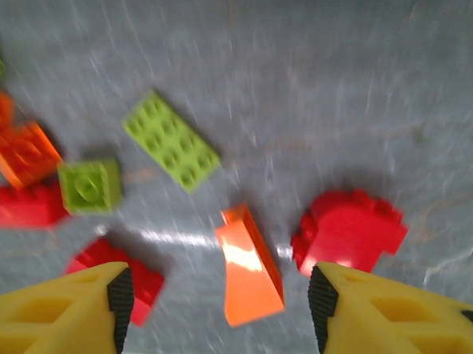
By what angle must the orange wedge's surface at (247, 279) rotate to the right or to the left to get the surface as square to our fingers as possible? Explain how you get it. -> Normal (right, down, forward): [-0.10, 0.24, -0.97]
Fingers: [-0.05, -0.49, 0.87]
Result: turn it 9° right
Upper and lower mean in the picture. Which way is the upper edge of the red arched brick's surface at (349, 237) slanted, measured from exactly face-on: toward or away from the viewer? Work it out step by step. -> Normal (right, down, forward): [-0.10, 0.24, -0.96]
Result: toward
